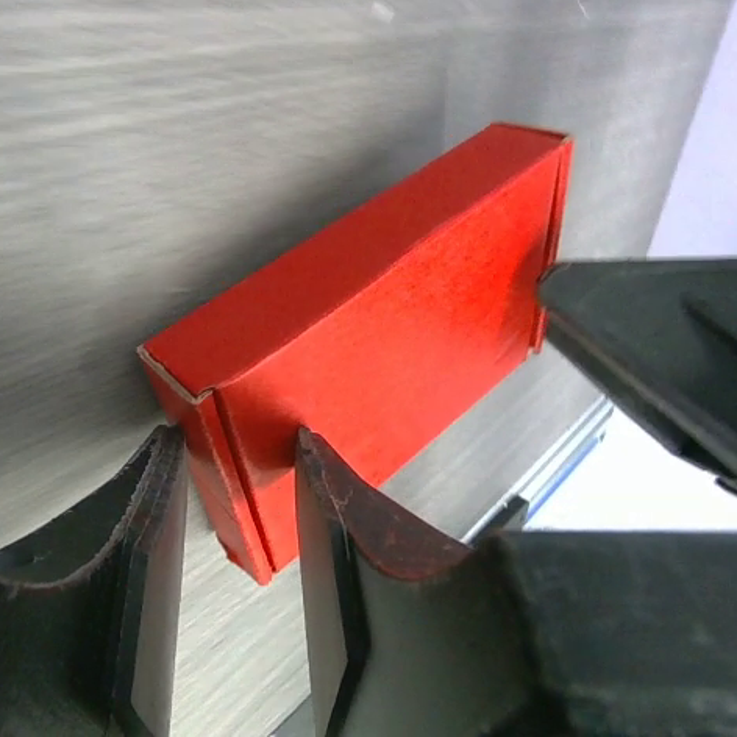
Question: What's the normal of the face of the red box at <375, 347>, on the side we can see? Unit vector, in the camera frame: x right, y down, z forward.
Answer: (0.72, 0.45, -0.53)

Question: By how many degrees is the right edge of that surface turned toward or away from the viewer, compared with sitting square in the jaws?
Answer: away from the viewer by 37 deg

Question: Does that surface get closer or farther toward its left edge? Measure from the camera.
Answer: closer

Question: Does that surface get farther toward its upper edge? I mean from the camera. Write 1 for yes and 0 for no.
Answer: 0

